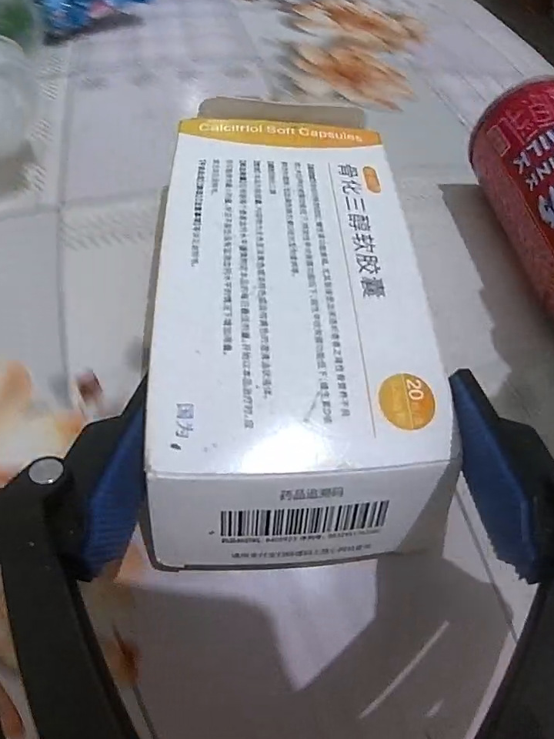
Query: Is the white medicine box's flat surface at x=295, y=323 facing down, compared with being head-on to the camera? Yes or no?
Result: No.
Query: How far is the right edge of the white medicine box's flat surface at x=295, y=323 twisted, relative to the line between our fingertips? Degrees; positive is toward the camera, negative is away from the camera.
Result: -9
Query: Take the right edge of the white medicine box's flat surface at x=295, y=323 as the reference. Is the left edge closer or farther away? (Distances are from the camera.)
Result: Closer.
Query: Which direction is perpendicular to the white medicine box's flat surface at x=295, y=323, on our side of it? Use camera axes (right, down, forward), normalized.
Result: (0.12, -0.41, -0.91)
